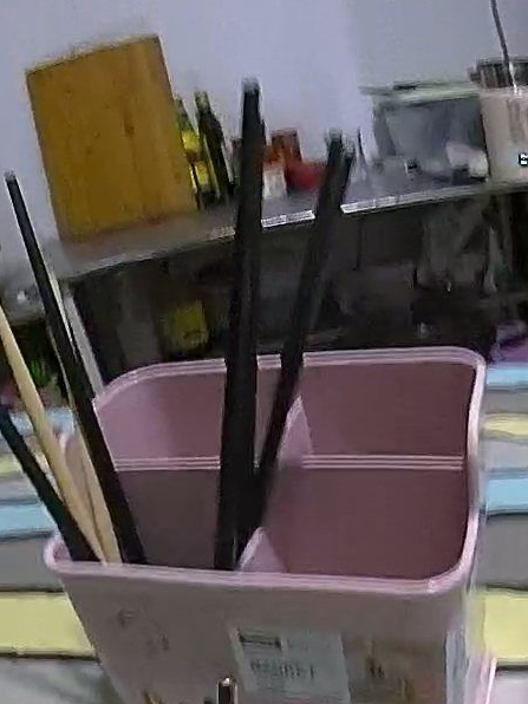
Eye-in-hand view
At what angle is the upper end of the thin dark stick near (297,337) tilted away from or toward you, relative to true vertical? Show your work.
Ends: upper (345,138); lower (249,538)
Axis, lower to upper (right, down, forward): x=0.21, y=-0.95, z=-0.22
Up: x=-0.22, y=-0.91, z=-0.36
Result: Away from me by 8 deg.
